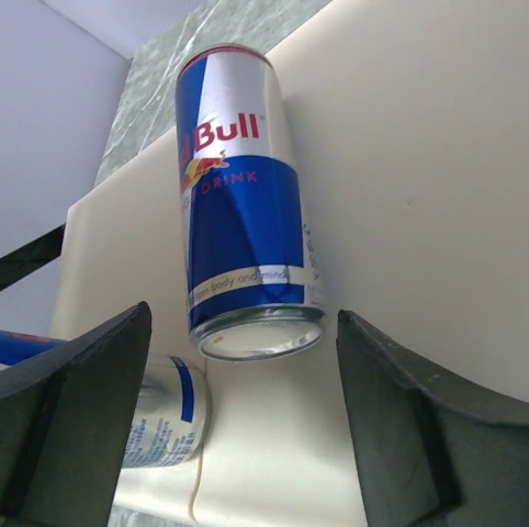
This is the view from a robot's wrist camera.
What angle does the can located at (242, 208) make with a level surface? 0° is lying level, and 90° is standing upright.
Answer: 3°.
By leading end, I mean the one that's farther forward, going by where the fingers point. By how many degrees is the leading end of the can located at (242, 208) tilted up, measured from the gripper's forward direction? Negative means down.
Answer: 15
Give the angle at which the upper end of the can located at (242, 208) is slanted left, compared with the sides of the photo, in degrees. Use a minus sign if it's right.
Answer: 7
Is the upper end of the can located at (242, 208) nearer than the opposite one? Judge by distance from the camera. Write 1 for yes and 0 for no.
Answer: 0
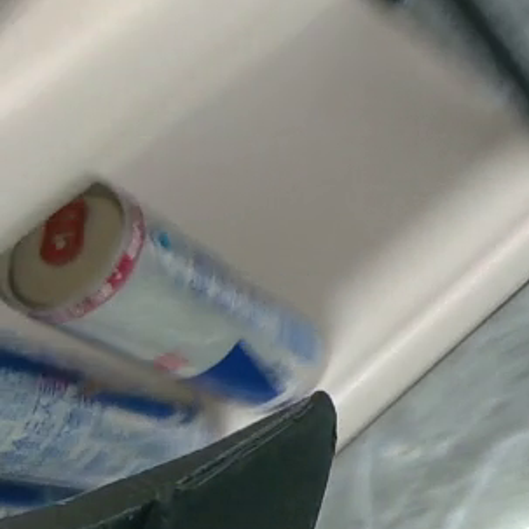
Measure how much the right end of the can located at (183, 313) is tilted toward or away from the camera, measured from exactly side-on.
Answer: Away by 43°.
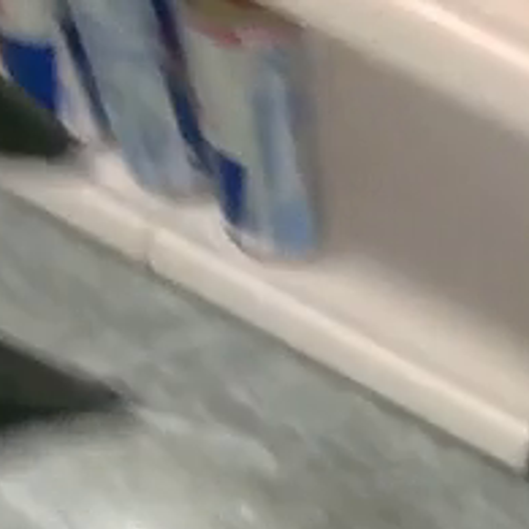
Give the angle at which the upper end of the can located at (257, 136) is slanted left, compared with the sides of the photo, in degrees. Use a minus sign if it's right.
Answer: 7
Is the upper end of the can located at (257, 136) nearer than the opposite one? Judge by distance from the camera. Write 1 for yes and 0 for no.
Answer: 1
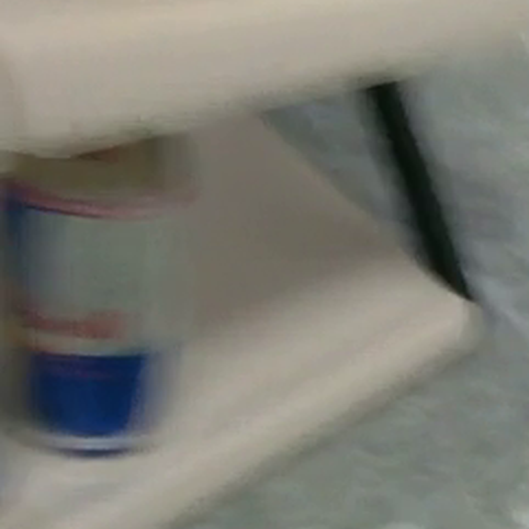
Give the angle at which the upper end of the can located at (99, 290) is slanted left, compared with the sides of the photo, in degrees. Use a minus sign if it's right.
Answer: -5
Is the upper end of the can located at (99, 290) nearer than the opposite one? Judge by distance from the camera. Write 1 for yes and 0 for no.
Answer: 1
